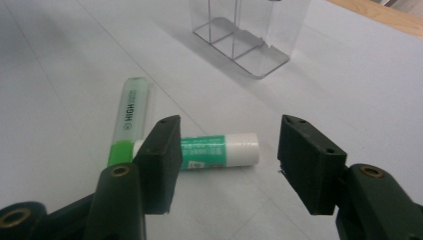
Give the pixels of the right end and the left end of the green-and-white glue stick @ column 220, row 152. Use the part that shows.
column 259, row 150 and column 181, row 153
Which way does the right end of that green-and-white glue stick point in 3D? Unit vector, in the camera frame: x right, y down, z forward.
[1.00, -0.03, 0.03]
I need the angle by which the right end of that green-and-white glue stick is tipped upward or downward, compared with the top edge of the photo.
up by 2°
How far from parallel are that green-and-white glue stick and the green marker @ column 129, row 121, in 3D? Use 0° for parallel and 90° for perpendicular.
90°
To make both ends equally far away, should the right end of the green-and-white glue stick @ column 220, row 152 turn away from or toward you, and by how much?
turn it toward me by 4°
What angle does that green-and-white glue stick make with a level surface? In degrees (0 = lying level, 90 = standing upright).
2°
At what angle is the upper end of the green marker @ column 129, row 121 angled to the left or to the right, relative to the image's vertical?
right by 13°
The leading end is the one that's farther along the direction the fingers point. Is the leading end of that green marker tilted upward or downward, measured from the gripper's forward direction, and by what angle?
up by 35°
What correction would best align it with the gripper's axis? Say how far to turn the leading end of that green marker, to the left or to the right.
turn it right by 2°
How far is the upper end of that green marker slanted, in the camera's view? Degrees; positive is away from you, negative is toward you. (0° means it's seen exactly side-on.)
36
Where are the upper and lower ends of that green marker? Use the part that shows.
column 140, row 77 and column 119, row 167
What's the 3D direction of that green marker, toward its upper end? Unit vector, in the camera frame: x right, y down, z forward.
[-0.04, -0.80, 0.60]
